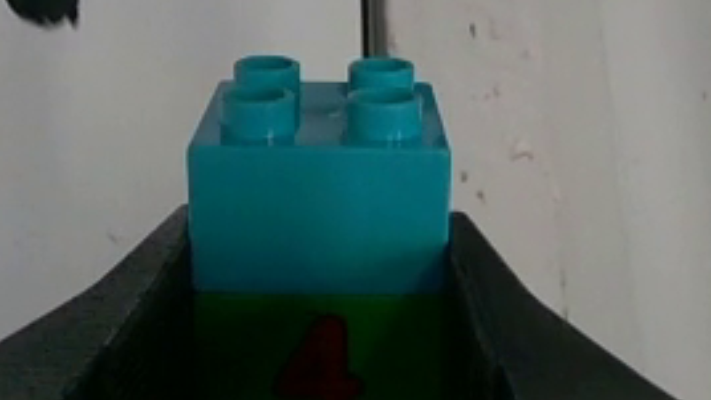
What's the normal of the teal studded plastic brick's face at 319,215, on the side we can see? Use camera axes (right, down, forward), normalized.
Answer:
[0.01, 0.38, -0.93]
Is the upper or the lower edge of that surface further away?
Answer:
the lower edge
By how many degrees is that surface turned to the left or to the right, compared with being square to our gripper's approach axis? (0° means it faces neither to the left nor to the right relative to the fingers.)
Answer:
to the right by 2 degrees
